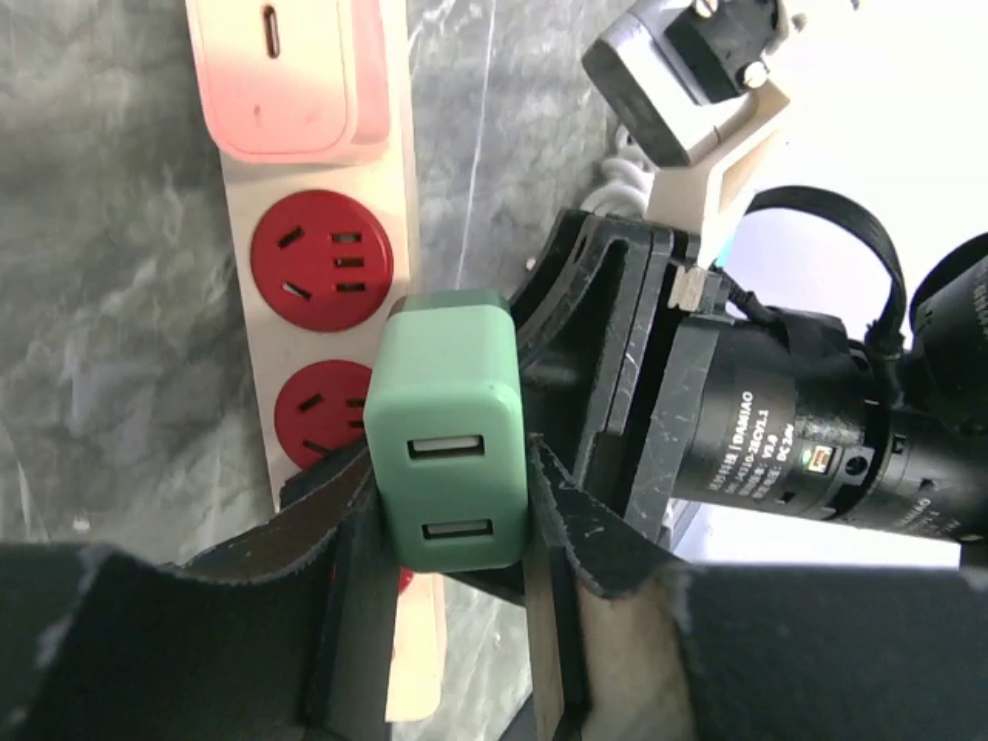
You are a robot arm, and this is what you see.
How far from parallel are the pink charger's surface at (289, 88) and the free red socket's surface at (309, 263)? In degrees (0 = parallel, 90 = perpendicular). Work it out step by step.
Normal (right, down, forward): x=-0.03, y=0.27, z=-0.96
Other normal: x=-0.02, y=0.36, z=-0.93
Result: 5°
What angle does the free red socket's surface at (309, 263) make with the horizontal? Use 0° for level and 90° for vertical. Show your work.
Normal (right, down, forward): x=-0.02, y=0.36, z=-0.93
Up: x=0.83, y=0.15, z=-0.54
Result: 57°
